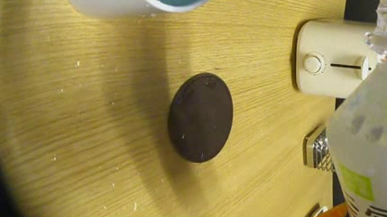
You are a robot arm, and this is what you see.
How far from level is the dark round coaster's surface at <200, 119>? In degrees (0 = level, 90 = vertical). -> 2°
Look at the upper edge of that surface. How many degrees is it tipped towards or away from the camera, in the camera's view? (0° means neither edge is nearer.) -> towards by 7°
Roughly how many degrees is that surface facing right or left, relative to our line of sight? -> right by 41°
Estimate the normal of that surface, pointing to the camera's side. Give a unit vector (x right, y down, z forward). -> x=0.64, y=0.07, z=-0.77
